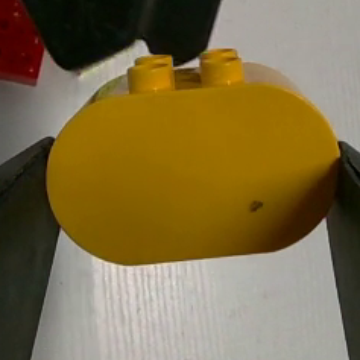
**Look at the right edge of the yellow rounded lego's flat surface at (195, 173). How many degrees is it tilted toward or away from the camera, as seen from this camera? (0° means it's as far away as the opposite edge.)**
0°.

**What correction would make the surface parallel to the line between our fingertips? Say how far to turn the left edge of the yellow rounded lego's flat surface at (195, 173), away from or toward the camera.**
Turn it away from the camera by 3°.

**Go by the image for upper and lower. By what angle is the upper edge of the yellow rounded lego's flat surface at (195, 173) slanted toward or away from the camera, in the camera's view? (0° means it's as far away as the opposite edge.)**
Toward by 19°.

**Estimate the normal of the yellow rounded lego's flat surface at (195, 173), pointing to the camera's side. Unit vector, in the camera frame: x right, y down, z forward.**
[-0.02, 0.34, -0.94]

